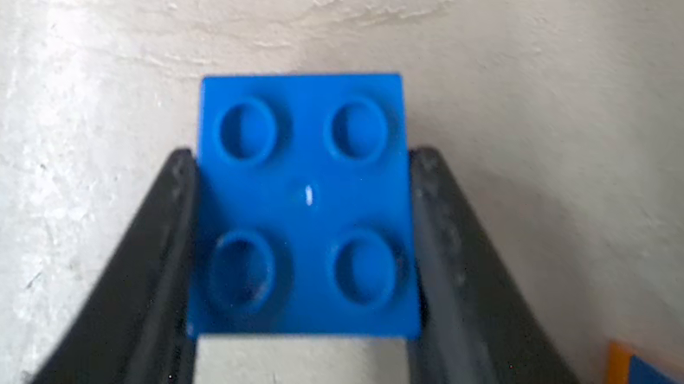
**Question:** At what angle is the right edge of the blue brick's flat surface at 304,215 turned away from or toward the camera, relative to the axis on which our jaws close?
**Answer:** toward the camera by 1°

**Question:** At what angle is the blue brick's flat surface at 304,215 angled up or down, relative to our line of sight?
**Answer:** down by 4°

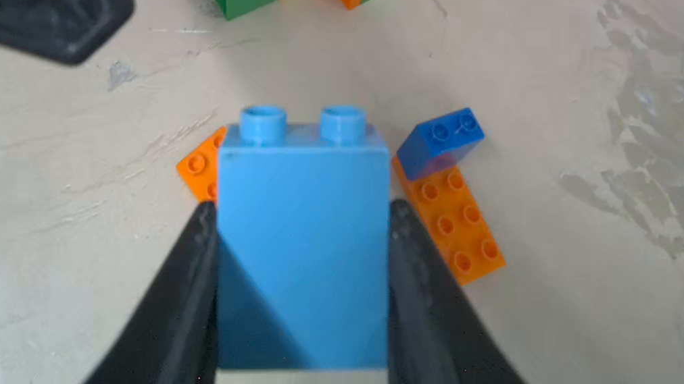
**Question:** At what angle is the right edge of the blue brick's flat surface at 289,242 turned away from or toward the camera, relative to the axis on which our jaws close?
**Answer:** away from the camera by 2°

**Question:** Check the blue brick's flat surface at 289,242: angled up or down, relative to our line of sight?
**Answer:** down

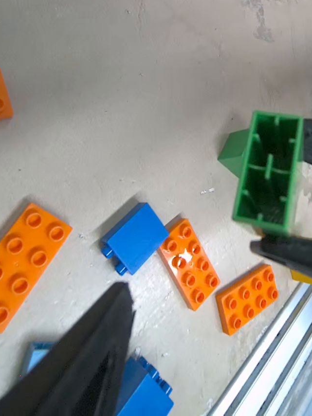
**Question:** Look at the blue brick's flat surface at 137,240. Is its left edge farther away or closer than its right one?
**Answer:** closer

